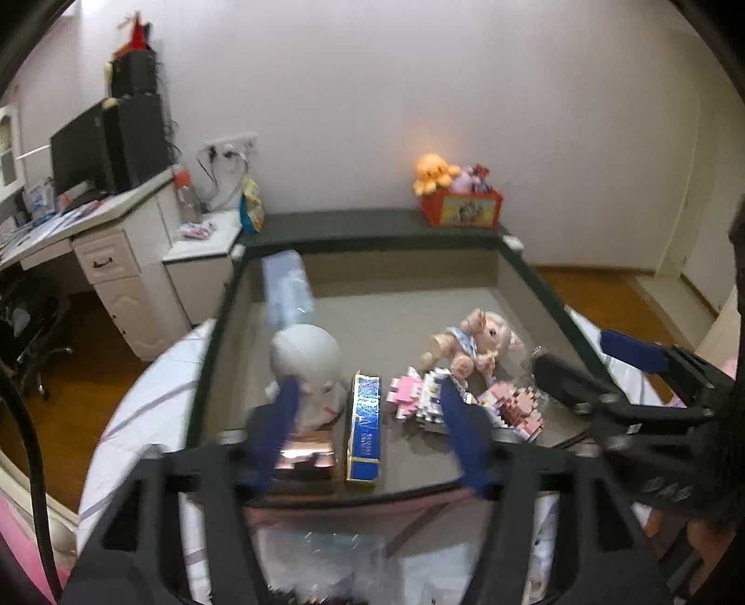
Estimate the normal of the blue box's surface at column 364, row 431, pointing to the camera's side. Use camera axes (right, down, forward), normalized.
[0.13, -0.74, -0.66]
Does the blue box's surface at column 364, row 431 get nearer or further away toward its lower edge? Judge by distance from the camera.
nearer
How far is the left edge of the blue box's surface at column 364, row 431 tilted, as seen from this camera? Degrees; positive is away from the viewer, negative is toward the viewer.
-7
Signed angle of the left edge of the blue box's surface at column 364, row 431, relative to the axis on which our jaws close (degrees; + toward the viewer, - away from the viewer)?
6
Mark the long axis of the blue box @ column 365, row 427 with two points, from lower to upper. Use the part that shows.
column 362, row 482 and column 367, row 372
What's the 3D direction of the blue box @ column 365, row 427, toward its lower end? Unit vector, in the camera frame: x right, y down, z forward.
[-0.02, 0.66, -0.75]
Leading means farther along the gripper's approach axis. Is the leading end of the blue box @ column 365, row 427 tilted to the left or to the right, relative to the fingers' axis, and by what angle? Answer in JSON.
{"direction": "right", "degrees": 3}
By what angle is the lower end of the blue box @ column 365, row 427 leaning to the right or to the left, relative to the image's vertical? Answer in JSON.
{"direction": "left", "degrees": 3}
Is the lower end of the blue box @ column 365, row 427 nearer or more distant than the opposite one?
nearer
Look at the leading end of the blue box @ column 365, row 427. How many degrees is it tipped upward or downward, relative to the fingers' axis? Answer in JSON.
{"direction": "up", "degrees": 27}
